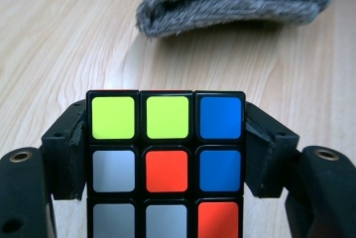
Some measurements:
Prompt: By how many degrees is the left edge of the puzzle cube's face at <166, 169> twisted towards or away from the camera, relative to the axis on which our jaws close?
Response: 0°

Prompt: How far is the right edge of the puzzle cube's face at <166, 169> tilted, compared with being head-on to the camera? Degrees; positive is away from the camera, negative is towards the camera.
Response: 5

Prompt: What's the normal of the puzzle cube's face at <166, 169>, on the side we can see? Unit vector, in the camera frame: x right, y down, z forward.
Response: x=0.15, y=-0.06, z=-0.99

